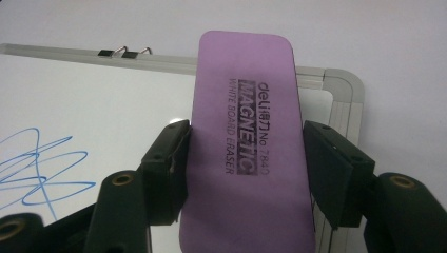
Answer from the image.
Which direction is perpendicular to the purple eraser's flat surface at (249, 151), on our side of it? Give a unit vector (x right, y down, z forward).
x=-0.01, y=-0.37, z=-0.93

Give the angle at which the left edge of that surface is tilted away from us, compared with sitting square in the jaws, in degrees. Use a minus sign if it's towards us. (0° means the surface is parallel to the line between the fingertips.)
1

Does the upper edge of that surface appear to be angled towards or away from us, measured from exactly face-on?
Away from us.

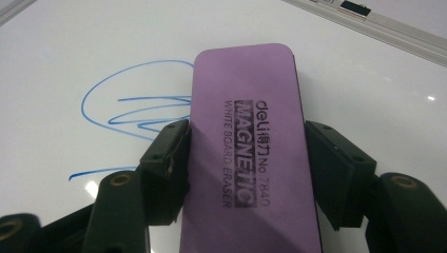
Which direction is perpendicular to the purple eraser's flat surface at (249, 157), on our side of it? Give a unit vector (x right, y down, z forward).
x=-0.12, y=-0.34, z=-0.93

